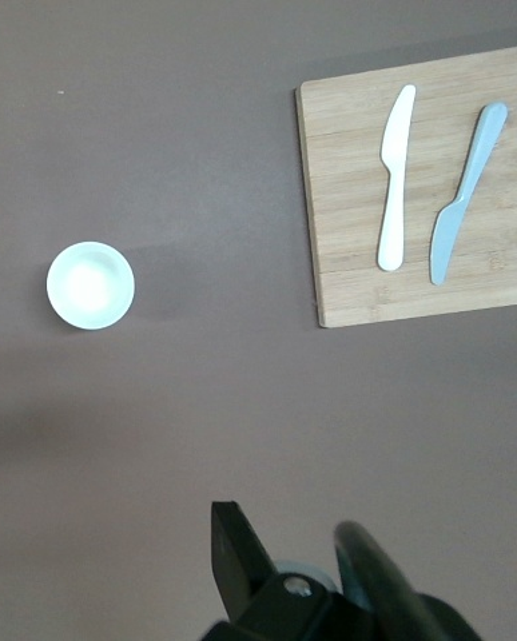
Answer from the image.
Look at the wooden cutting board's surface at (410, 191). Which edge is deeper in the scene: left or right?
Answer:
the right edge
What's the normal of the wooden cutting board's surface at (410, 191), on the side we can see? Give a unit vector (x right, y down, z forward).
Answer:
x=0.26, y=0.09, z=-0.96
